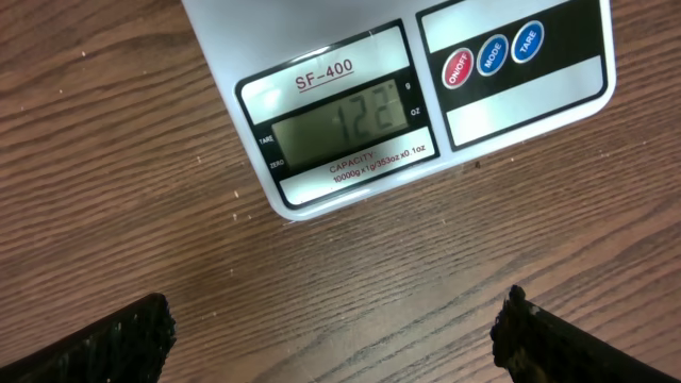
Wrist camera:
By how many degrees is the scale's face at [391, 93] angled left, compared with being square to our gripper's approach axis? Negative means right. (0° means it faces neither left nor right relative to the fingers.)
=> -4
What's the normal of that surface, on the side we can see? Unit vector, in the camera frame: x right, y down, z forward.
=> x=0.06, y=0.28, z=-0.96
